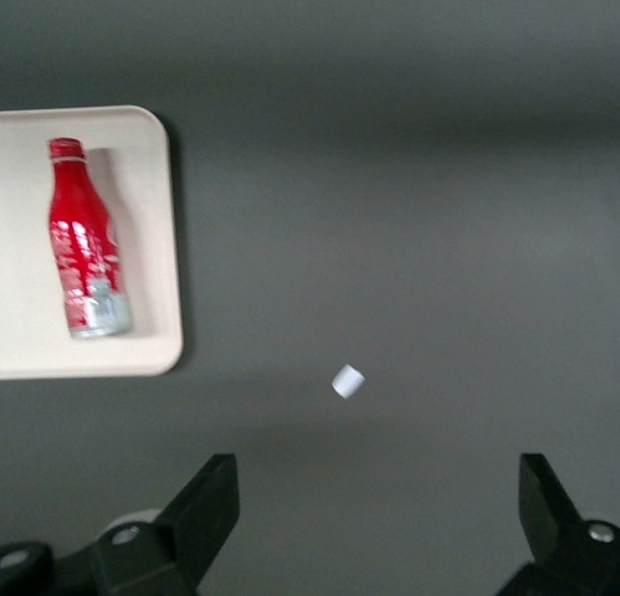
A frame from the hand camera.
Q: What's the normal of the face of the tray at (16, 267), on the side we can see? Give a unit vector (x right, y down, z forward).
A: x=-0.21, y=0.05, z=-0.98
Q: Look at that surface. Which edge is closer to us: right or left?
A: The right edge
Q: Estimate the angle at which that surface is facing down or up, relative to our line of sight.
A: 0°
